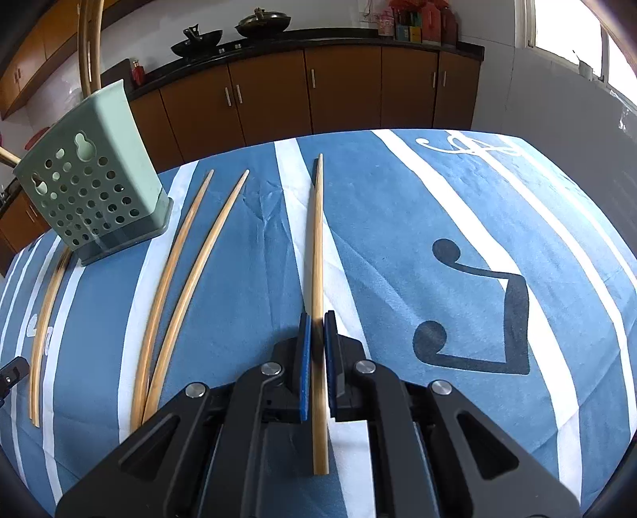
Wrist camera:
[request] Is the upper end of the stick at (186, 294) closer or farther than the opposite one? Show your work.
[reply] Ends: upper (248, 170); lower (148, 423)
Axis, lower to upper (right, down, forward): x=0.10, y=-0.78, z=0.62
Result: farther
